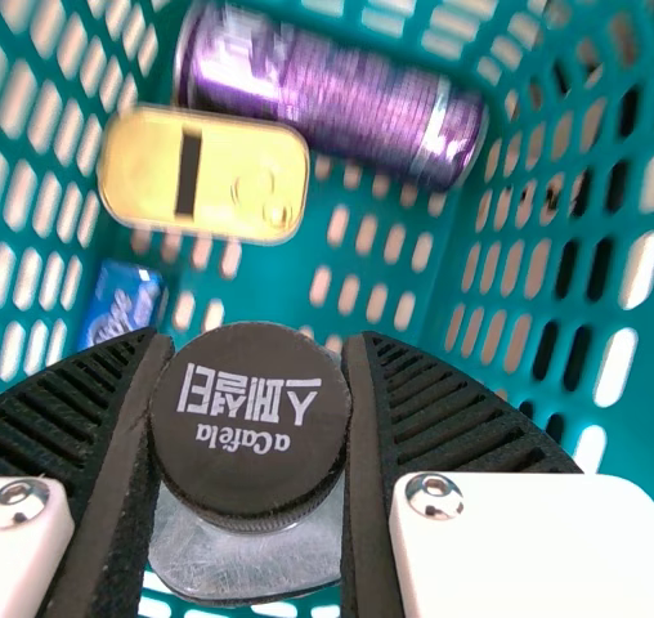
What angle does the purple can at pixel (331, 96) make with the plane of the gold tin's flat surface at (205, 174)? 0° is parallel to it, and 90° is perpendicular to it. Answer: 0°
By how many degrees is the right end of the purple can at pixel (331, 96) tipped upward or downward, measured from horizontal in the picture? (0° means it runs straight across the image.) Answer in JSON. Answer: {"direction": "down", "degrees": 21}
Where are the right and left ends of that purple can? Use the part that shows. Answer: (478, 151) and (179, 39)
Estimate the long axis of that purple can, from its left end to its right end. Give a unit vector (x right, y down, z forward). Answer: [0.94, 0.32, 0.15]
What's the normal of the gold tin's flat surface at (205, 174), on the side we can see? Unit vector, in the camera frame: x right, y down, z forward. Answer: [0.14, 0.07, -0.99]
